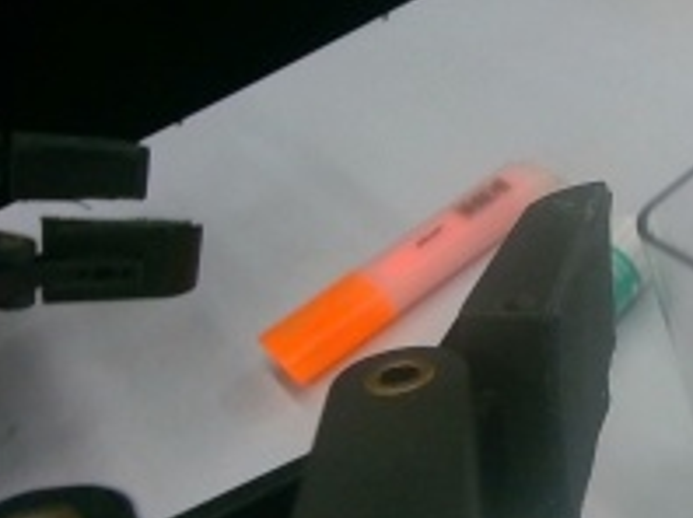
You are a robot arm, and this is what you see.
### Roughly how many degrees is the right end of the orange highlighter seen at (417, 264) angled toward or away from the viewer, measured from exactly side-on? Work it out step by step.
Ends: right (543, 170); left (276, 369)
Axis, left to right (right, down, forward): x=0.78, y=-0.61, z=0.14
Result: Away from the viewer by 12°.

